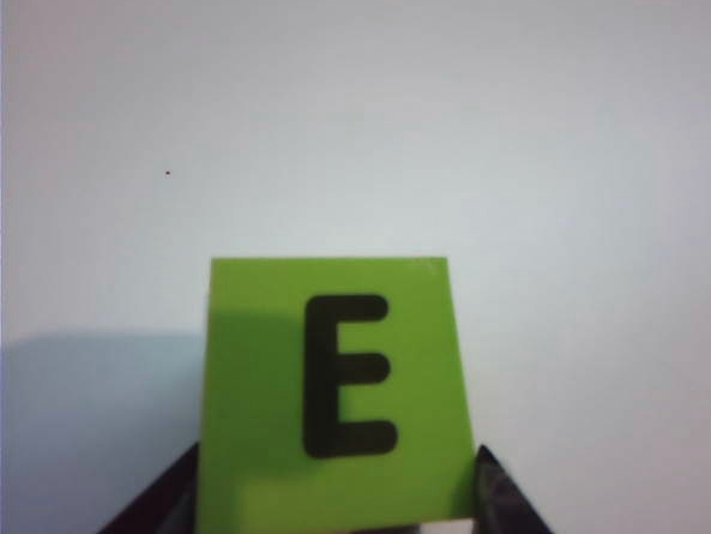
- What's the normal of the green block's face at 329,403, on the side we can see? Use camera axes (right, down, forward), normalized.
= x=0.12, y=-0.39, z=-0.91
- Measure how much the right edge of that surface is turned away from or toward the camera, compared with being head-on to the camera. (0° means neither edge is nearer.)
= 4 deg away
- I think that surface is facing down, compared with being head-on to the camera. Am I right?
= no
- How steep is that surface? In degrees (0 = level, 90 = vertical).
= 2 deg
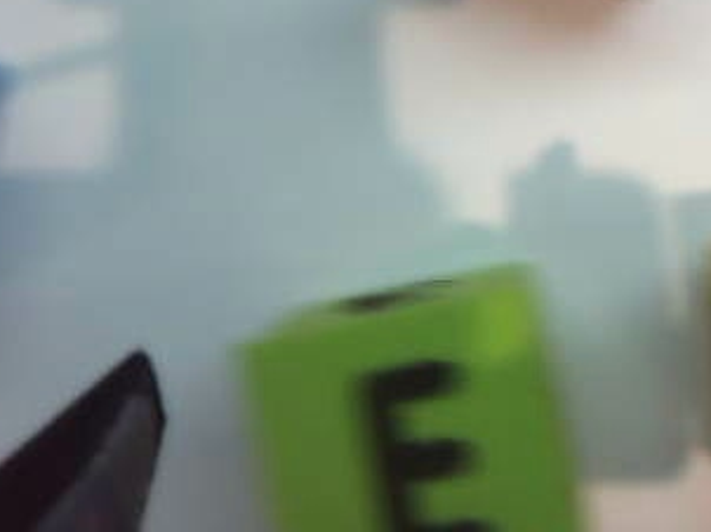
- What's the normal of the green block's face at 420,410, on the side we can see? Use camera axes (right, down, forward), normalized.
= x=-0.17, y=0.10, z=-0.98
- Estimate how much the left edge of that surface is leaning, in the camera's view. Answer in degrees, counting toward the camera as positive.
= -6
